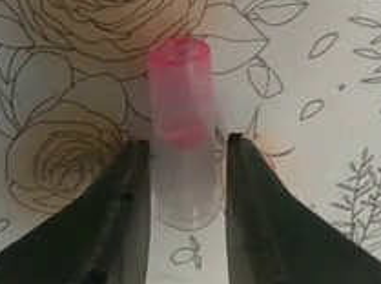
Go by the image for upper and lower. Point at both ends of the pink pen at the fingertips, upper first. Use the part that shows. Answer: [178, 38] and [187, 228]
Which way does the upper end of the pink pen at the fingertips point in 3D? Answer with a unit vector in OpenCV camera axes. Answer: x=-0.04, y=-0.83, z=-0.56
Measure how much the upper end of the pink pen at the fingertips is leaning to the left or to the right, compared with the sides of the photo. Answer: 3° left
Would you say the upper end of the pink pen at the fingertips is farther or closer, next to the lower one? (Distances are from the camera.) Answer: Closer
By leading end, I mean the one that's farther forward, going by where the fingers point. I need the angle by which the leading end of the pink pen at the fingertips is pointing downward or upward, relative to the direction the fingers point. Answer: 68° up
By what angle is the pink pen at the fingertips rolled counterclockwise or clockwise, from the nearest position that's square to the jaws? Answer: 2° CCW
